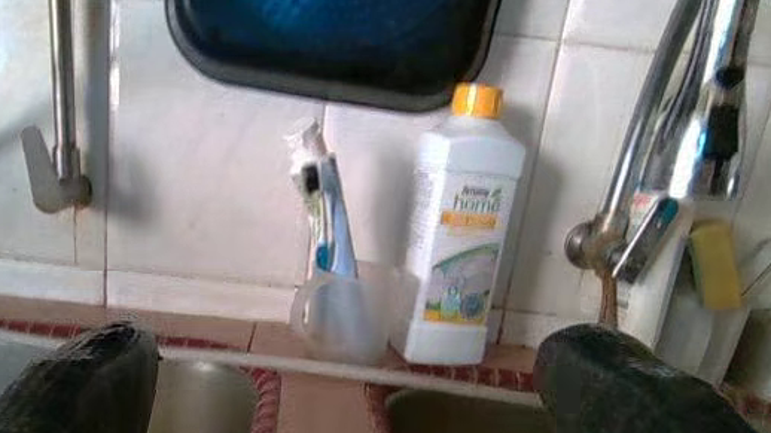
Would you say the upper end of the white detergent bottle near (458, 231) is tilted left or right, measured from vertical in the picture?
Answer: Right.
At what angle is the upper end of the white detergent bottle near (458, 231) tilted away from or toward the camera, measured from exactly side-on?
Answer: 5 deg toward the camera.
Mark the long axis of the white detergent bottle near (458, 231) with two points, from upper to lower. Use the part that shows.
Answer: (488, 85) and (430, 366)
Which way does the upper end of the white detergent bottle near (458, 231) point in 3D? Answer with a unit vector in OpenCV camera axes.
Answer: [0.16, -0.98, -0.08]
